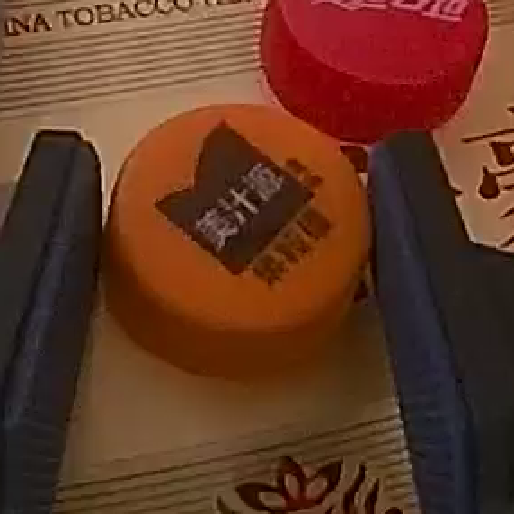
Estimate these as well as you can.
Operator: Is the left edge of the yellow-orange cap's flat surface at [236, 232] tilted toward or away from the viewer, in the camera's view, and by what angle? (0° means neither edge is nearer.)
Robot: 4° toward.
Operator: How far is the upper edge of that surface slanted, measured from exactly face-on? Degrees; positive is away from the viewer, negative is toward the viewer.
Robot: 23
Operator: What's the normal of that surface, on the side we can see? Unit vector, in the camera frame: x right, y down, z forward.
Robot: (0.07, -0.37, -0.93)
